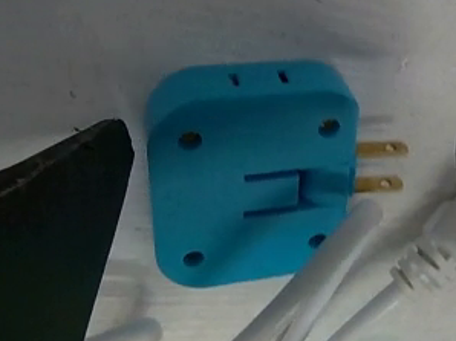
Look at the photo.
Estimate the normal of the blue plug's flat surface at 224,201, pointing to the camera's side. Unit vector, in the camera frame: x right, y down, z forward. (0.13, 0.59, -0.80)
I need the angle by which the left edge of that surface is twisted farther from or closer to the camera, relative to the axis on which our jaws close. Closer to the camera by 15 degrees
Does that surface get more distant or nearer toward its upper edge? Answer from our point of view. Nearer
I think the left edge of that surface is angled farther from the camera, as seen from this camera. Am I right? No
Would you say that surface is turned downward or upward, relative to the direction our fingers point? Upward
